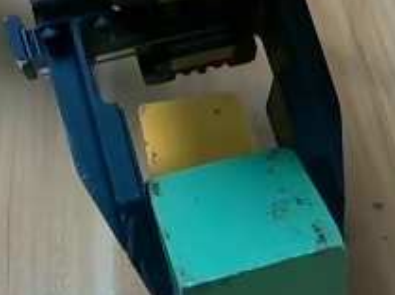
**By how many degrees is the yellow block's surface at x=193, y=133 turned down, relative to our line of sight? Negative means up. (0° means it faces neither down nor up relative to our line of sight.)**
-50

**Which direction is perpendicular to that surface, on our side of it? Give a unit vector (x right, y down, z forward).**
[-0.02, -0.75, -0.66]

